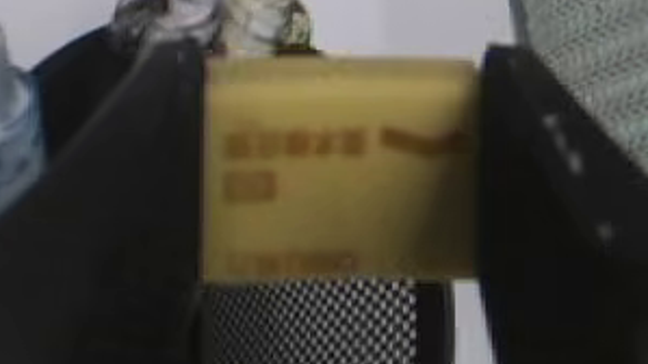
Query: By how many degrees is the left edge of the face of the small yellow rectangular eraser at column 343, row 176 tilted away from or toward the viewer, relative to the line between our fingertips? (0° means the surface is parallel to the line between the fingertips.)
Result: toward the viewer by 2°
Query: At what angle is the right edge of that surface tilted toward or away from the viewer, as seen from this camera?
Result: away from the viewer by 3°
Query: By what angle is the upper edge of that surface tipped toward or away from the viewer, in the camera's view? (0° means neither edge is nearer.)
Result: toward the viewer by 15°
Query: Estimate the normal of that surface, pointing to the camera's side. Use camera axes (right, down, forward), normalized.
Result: (0.04, 0.26, -0.96)
